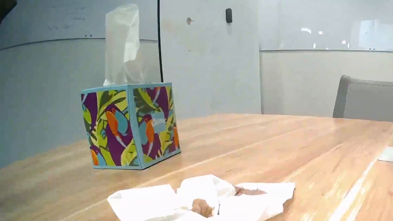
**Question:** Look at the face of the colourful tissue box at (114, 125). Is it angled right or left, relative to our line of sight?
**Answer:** left

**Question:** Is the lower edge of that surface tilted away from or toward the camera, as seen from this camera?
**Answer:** away from the camera

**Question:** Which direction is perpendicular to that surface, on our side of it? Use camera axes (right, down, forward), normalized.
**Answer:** x=-0.47, y=0.11, z=-0.87

